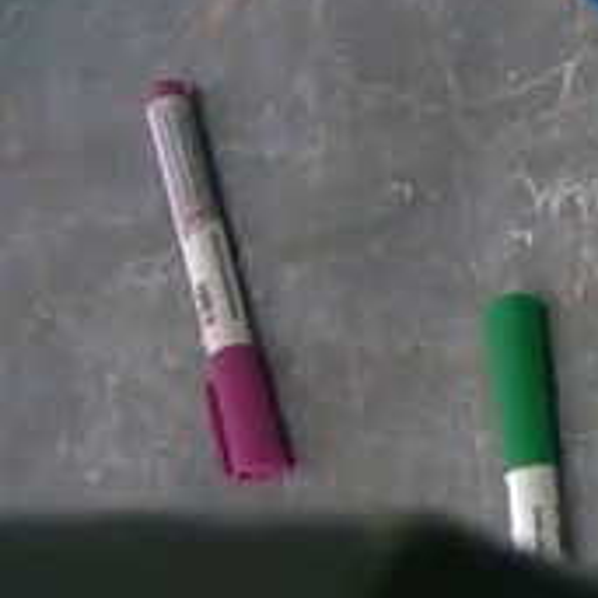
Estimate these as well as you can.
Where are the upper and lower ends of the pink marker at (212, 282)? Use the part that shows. (164, 81) and (260, 481)
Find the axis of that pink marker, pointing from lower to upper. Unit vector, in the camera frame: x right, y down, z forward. [-0.21, -0.82, 0.53]
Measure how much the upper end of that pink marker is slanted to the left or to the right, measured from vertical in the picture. 14° left
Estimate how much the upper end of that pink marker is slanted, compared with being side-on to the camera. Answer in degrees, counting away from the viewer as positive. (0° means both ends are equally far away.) 33
